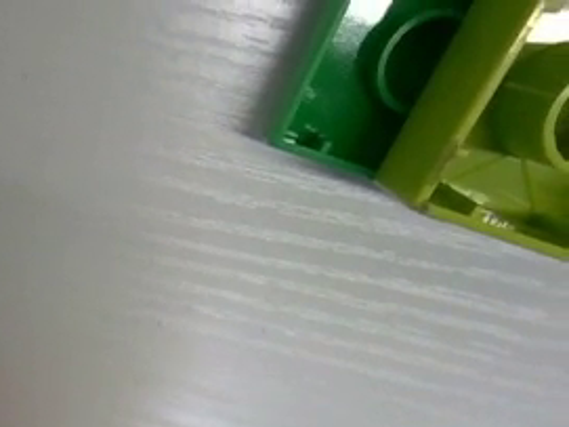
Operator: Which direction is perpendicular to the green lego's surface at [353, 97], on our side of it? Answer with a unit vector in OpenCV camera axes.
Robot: [0.15, 0.19, -0.97]
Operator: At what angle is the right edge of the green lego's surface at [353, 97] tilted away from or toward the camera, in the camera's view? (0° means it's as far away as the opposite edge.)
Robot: away by 12 deg
